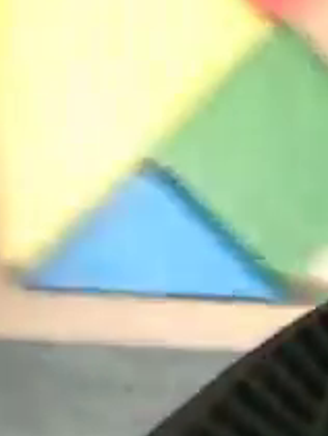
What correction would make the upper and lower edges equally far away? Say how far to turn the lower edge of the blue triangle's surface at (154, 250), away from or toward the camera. turn it 18° toward the camera
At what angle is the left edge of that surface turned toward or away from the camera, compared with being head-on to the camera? 21° away from the camera
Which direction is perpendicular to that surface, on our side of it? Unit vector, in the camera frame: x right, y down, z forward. x=-0.34, y=0.26, z=-0.90
